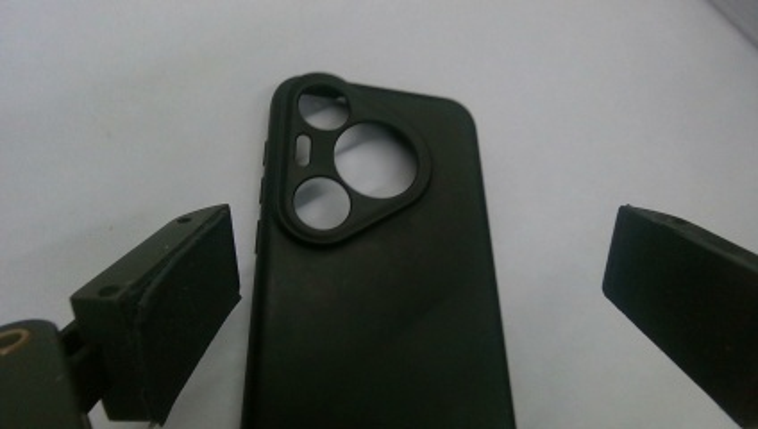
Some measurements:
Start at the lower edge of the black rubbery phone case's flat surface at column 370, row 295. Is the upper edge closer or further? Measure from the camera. further
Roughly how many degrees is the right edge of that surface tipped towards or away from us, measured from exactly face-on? 14° away
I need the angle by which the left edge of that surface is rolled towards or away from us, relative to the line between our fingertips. 15° towards
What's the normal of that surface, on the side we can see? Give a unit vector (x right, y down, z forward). x=0.27, y=-0.34, z=-0.90
